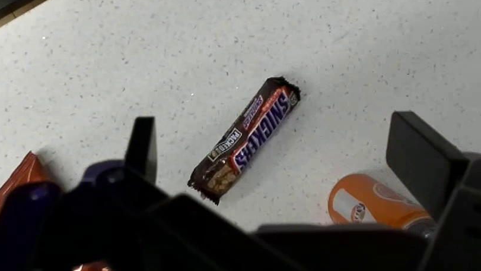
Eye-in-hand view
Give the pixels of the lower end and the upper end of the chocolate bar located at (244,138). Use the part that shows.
(200,196) and (288,80)
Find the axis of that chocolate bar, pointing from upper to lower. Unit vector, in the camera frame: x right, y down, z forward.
(-0.61, 0.79, 0.00)
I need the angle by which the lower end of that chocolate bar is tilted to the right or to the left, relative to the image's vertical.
37 degrees left
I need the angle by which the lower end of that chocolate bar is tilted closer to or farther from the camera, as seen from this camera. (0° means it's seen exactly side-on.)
0 degrees
